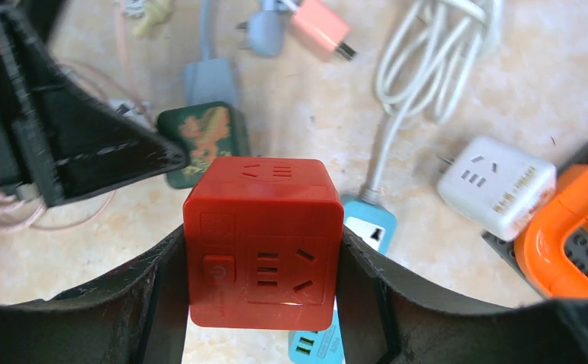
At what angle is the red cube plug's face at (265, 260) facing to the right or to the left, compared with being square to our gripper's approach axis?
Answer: 0 degrees
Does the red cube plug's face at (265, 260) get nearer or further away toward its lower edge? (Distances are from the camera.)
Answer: further away
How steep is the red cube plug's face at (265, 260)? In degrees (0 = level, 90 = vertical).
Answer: 14 degrees
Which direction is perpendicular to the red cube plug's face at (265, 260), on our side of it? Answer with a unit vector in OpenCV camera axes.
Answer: x=0.06, y=0.32, z=-0.95
